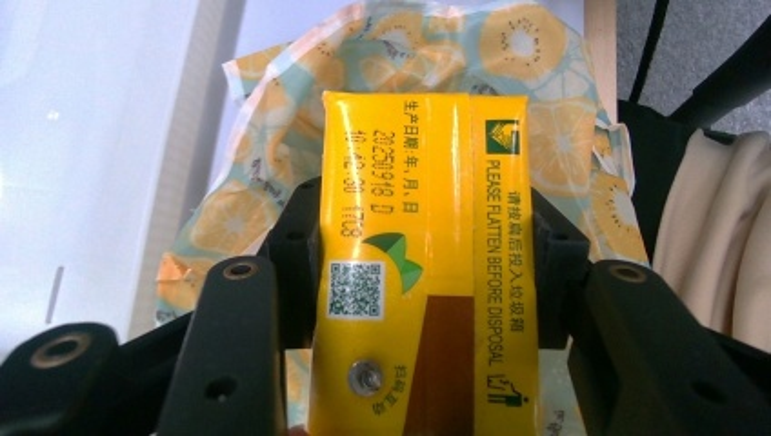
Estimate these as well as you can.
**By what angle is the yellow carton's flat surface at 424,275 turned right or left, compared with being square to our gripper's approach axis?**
Right by 2°.

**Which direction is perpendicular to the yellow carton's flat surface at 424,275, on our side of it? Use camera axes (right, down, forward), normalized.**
(0.02, -0.22, -0.98)

